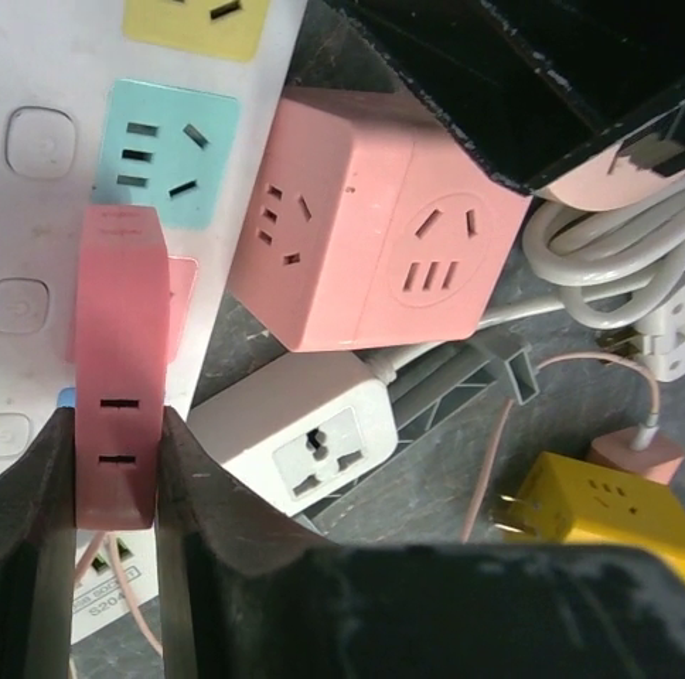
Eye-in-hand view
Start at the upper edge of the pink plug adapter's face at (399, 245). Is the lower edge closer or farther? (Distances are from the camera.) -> Farther
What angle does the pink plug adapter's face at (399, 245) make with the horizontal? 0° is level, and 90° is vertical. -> 1 degree
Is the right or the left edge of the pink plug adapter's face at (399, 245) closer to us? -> Left
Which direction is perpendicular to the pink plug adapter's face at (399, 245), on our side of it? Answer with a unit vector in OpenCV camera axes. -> [0.54, 0.48, -0.69]
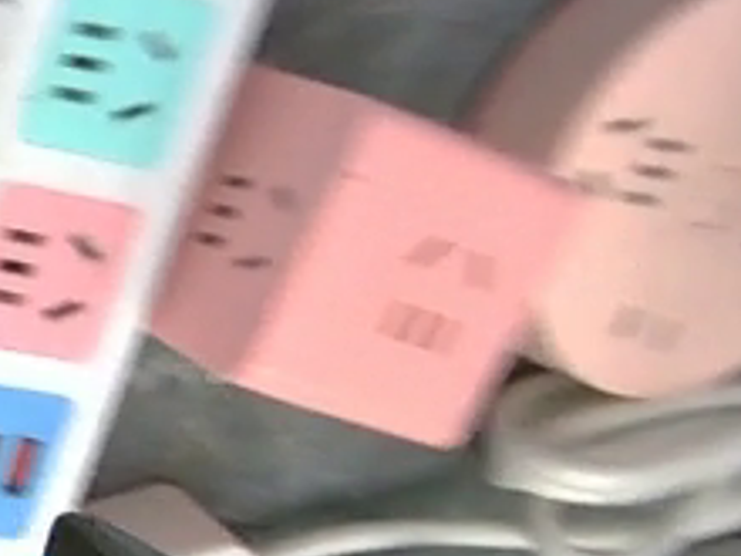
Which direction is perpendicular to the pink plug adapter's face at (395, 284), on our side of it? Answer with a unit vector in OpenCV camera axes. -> [0.61, 0.33, -0.72]
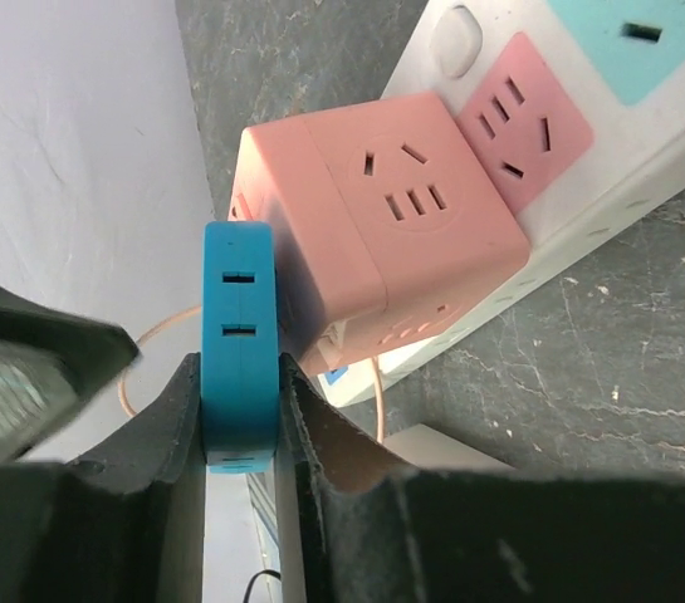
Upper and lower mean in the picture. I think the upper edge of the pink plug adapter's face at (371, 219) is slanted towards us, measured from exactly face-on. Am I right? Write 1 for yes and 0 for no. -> 0
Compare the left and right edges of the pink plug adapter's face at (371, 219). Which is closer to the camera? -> Left
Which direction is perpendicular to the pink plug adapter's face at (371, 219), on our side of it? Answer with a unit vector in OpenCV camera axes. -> [0.29, -0.36, -0.88]
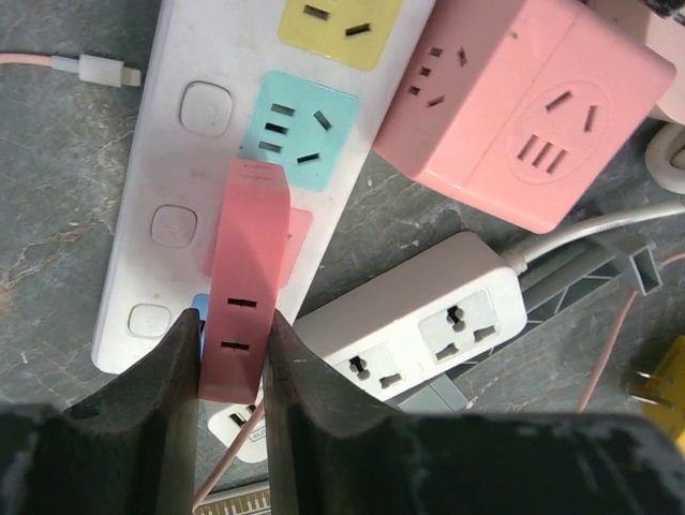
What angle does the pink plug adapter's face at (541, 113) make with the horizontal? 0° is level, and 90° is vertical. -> 1 degree
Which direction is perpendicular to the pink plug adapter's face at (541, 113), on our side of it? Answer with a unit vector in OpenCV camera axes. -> [0.30, 0.51, -0.80]
